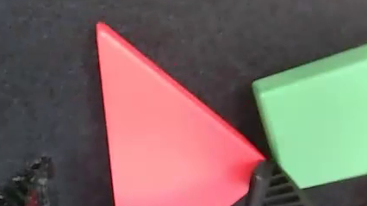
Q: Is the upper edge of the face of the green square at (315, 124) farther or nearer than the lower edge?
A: nearer
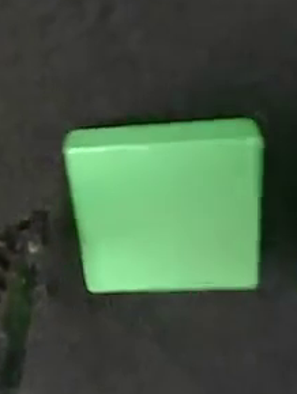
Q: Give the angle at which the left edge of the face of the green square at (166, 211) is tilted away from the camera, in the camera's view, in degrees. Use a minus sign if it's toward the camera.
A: -1
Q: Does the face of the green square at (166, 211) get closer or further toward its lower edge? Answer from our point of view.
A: further
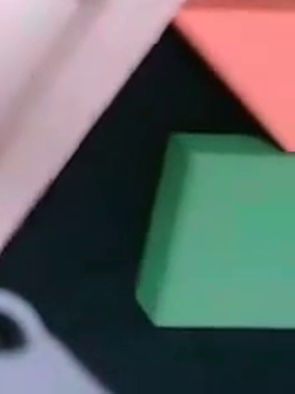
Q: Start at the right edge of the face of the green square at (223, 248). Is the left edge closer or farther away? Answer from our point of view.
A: closer
